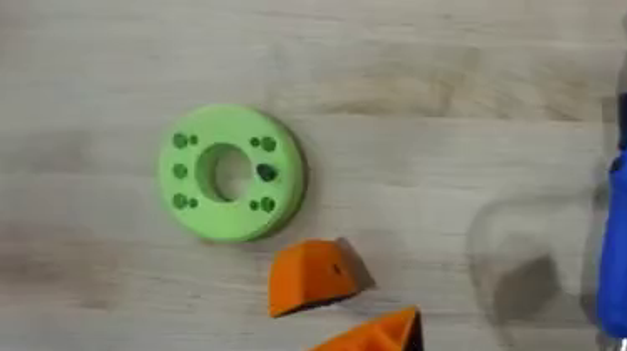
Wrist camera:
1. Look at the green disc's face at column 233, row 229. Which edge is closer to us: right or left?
The right edge
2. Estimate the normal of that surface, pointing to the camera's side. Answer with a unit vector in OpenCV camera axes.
(-0.37, -0.11, -0.92)
